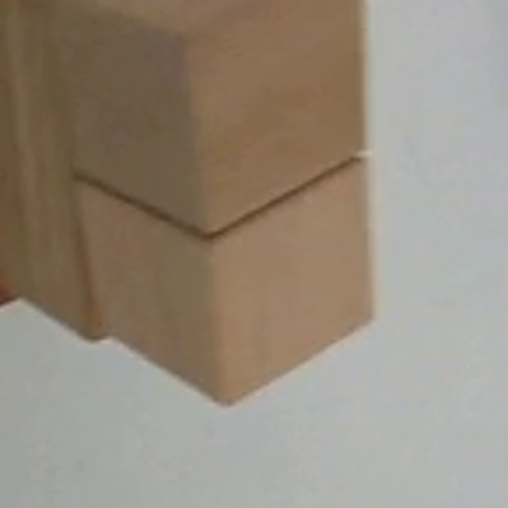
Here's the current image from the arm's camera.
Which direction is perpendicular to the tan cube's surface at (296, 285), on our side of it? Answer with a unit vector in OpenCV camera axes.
(0.69, 0.35, -0.64)
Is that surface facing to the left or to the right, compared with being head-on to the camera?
right
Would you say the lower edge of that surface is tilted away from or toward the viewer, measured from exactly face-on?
away
